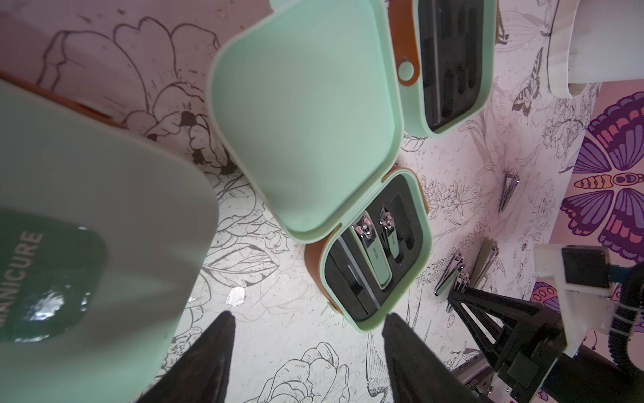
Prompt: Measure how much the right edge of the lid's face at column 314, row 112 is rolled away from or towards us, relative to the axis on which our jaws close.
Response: 34 degrees away from us

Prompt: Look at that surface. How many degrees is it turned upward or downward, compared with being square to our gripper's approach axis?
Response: 3 degrees upward

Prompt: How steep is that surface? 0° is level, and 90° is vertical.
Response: 8 degrees

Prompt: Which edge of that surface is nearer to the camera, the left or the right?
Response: the left edge

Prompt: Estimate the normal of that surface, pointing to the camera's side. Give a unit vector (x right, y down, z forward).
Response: (0.60, 0.34, -0.73)

